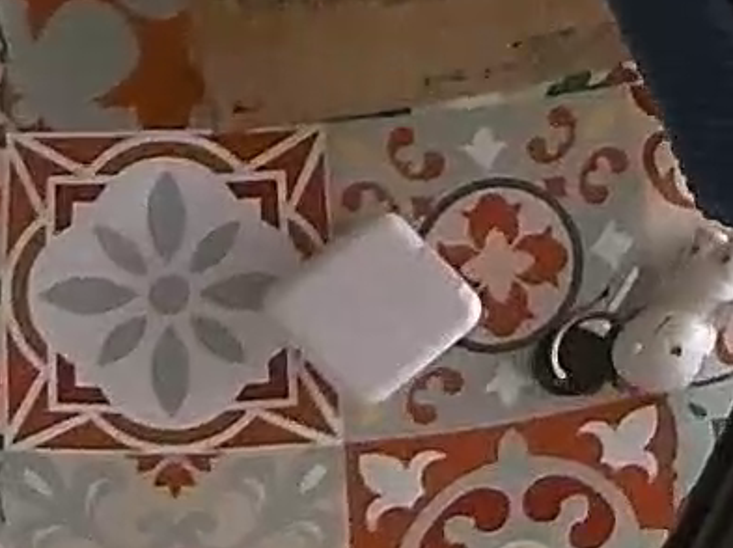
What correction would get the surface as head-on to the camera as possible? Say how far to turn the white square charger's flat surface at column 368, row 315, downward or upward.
Turn it 3° up.
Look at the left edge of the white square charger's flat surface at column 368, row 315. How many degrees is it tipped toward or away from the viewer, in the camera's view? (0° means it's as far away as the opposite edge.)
5° toward.
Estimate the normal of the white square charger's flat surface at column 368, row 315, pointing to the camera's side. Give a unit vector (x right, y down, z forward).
[0.09, 0.01, -1.00]
